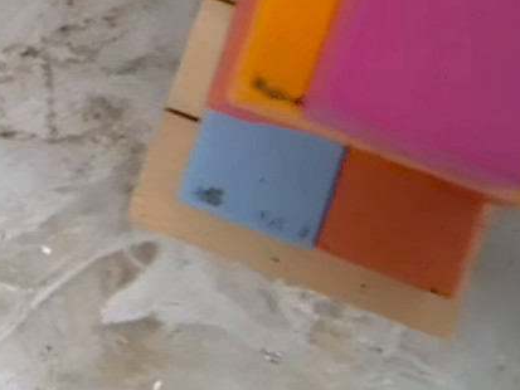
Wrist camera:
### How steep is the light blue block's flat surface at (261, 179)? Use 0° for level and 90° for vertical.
3 deg

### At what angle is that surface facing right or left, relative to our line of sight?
7 deg right

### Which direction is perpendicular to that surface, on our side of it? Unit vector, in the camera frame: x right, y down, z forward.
x=0.12, y=0.04, z=-0.99

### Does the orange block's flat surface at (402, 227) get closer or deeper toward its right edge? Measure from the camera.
Deeper

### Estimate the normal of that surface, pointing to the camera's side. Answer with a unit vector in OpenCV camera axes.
x=0.15, y=0.03, z=-0.99

